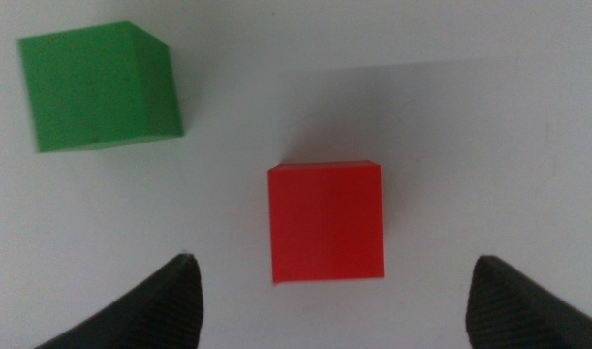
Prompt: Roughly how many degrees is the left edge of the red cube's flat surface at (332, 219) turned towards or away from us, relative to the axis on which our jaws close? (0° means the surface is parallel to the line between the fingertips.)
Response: Away by 1°

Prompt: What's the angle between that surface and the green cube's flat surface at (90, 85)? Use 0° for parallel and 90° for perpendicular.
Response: 5°

